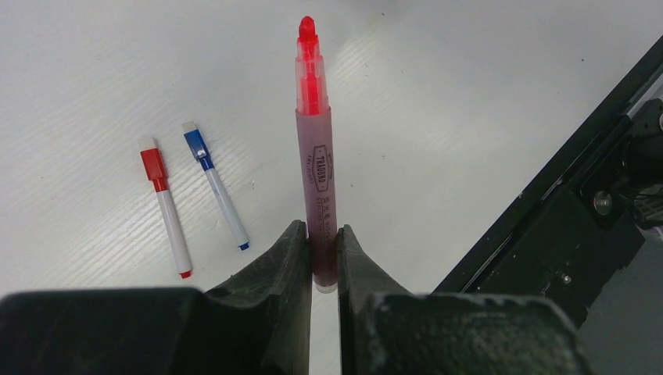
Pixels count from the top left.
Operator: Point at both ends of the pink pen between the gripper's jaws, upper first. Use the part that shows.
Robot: (306, 16) and (327, 292)
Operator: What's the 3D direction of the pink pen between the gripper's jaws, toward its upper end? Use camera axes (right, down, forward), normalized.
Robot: [-0.05, -0.87, -0.49]
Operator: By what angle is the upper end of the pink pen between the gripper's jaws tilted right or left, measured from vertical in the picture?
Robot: 4° left
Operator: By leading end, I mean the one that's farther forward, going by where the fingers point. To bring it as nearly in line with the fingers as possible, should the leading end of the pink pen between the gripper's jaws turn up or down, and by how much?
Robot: Turn it 69° down
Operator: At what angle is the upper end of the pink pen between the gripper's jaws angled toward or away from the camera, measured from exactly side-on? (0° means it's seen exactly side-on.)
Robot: 29° toward
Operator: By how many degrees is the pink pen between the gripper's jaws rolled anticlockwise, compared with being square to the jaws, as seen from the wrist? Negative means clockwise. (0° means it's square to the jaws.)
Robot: 2
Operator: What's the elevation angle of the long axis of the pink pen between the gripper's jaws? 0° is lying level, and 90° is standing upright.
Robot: 31°
